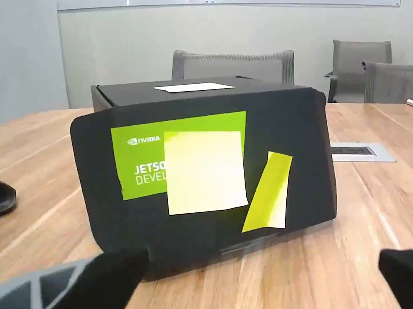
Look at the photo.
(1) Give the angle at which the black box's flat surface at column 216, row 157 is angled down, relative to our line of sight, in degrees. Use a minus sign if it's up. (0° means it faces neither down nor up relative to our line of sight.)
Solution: -4
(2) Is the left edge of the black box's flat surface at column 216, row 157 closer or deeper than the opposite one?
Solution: closer
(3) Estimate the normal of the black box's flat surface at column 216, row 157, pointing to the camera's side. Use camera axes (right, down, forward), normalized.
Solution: (0.30, -0.08, -0.95)
